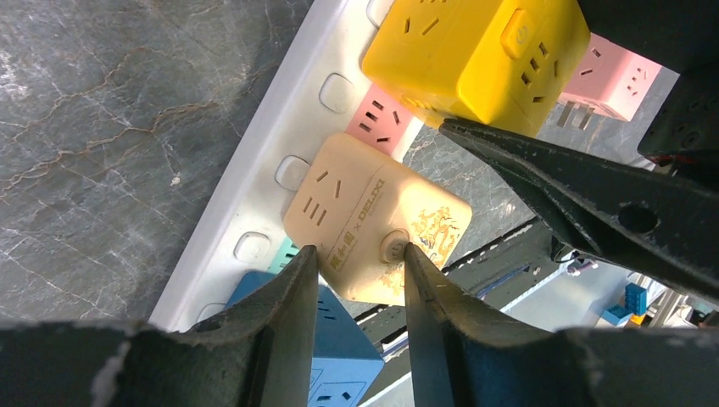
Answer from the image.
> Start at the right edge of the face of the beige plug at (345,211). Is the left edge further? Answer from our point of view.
yes
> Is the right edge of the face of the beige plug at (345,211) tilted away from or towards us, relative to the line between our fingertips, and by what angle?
towards by 42°
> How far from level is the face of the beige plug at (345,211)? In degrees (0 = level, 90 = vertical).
89°
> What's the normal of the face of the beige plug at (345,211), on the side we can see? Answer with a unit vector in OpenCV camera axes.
x=-0.69, y=-0.26, z=-0.68
